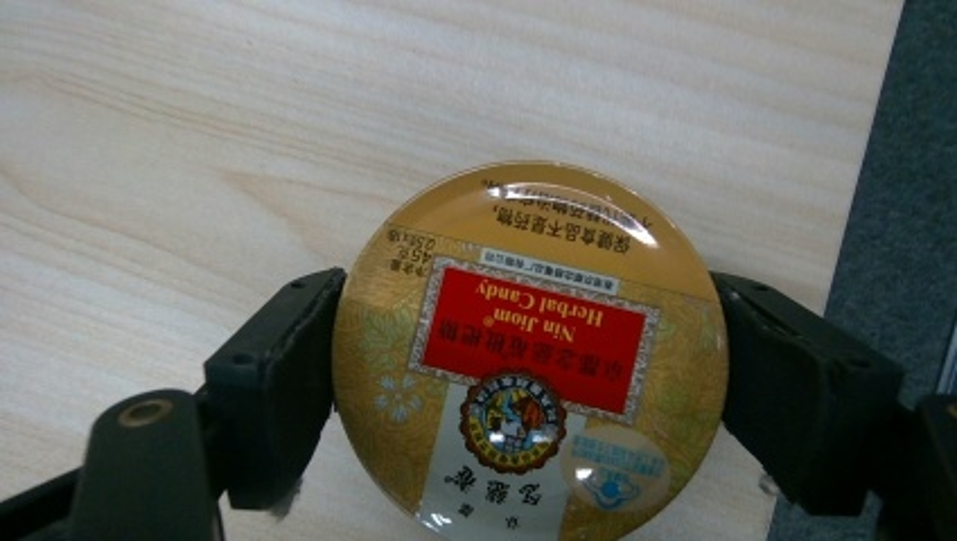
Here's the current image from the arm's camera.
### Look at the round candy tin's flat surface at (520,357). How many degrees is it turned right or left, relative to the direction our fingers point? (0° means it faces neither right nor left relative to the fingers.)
2 degrees left

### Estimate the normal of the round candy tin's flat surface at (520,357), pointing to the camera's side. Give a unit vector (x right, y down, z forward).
(-0.03, -0.05, -1.00)

